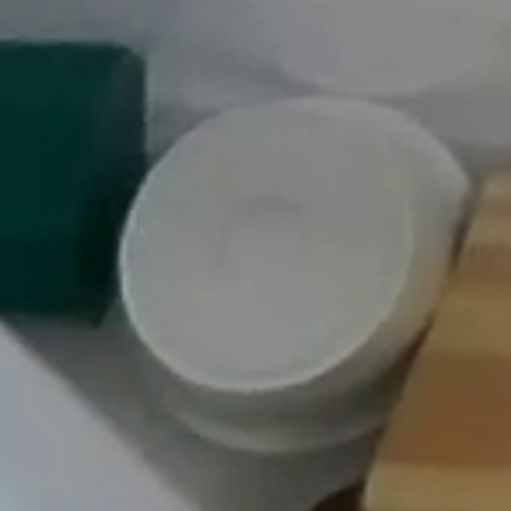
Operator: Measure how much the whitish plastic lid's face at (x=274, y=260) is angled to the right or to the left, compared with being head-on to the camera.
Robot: Left by 8 deg.
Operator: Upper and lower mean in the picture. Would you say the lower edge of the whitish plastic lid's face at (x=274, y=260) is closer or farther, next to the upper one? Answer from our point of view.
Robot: Closer.
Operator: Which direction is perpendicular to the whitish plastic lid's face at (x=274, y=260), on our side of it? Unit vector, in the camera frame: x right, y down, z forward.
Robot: x=-0.14, y=-0.31, z=-0.94
